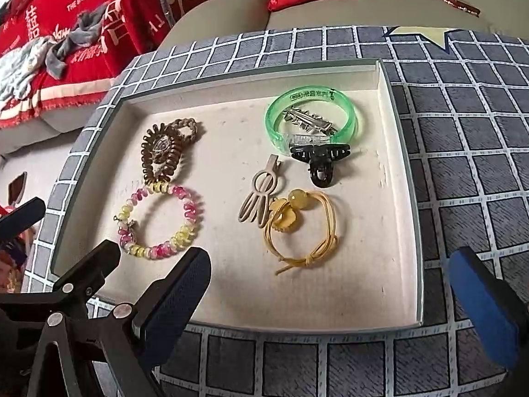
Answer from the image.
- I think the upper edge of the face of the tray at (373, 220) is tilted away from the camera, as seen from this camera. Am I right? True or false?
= True.
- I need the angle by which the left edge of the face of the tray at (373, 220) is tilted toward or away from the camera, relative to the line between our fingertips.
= 5° away from the camera.
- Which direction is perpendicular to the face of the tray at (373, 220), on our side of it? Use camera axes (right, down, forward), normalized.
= [-0.27, -0.46, -0.84]
